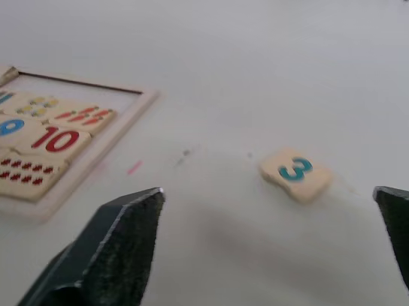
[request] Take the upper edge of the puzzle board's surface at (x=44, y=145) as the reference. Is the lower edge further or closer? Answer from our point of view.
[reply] closer
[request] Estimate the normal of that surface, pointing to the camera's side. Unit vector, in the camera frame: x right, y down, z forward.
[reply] x=-0.06, y=-0.76, z=-0.65
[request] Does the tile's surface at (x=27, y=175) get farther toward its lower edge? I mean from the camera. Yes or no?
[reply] no
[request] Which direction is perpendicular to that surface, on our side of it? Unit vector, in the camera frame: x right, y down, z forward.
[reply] x=-0.07, y=-0.75, z=-0.66
